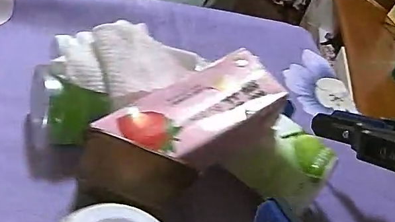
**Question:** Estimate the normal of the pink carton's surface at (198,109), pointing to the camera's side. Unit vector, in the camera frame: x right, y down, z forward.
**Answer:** (0.08, -0.59, -0.81)

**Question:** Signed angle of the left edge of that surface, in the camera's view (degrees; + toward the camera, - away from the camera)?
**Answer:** 6

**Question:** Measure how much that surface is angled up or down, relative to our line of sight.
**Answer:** up by 36 deg

